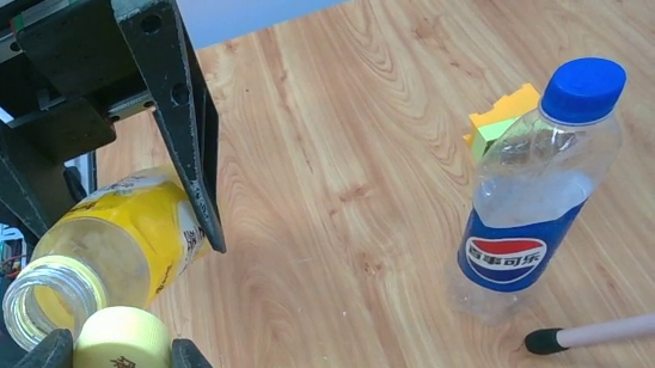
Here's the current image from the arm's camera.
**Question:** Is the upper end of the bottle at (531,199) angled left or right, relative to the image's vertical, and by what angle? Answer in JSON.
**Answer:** {"direction": "right", "degrees": 26}

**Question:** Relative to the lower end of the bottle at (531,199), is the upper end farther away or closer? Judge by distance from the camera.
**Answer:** closer

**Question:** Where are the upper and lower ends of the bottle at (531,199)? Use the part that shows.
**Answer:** (601,58) and (473,317)

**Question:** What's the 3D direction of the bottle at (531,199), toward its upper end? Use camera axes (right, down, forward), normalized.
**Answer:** [0.04, -0.75, -0.66]

